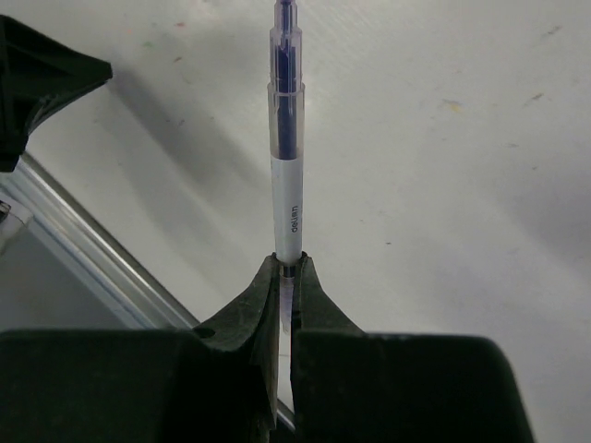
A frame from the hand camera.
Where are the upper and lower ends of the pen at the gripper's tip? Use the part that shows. (286,0) and (287,277)
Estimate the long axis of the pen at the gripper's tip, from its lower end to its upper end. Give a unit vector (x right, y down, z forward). x=0.01, y=-0.73, z=-0.68
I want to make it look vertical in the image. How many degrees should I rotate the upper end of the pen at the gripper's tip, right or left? 0°.
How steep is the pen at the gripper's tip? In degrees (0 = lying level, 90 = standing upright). 18°.
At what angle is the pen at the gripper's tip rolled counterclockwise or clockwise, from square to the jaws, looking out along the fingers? 2° clockwise.
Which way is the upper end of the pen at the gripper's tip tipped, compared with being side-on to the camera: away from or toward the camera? Toward the camera.
